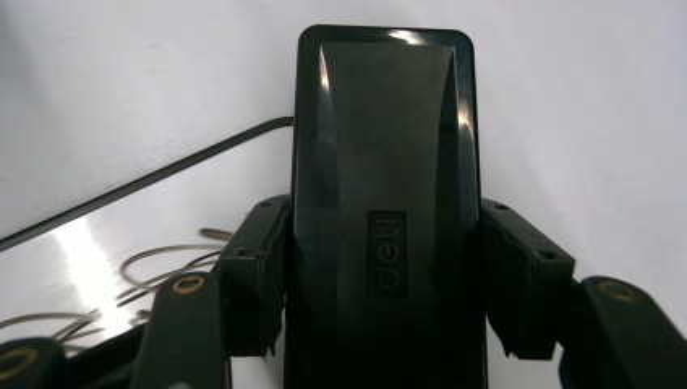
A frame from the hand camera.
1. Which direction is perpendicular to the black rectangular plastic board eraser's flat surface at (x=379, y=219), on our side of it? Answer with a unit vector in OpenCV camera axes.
(0.03, -0.13, -0.99)
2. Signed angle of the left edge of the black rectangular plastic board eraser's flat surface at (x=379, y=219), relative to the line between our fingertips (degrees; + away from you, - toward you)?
-1
